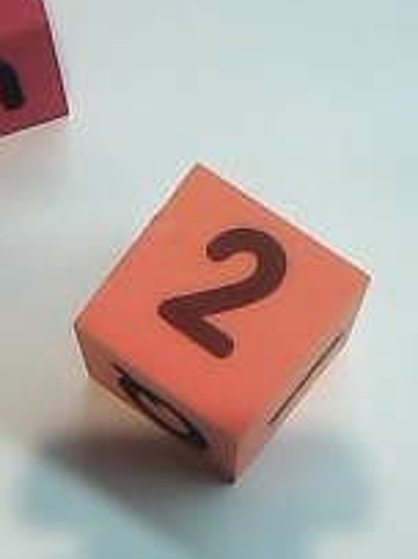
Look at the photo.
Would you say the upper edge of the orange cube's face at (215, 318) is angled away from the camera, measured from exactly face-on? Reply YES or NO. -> YES
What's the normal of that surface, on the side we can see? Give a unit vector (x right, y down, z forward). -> [0.00, -0.33, -0.94]
